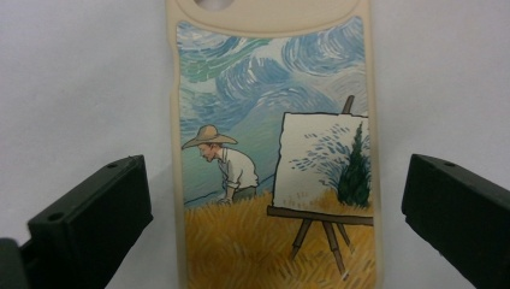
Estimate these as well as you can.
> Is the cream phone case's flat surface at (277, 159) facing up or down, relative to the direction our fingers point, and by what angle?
Up by 21 deg.
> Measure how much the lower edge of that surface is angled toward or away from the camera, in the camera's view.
0 deg.
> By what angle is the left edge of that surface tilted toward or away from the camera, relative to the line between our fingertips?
Toward the camera by 2 deg.
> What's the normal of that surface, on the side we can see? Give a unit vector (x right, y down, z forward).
(0.04, -0.06, -1.00)
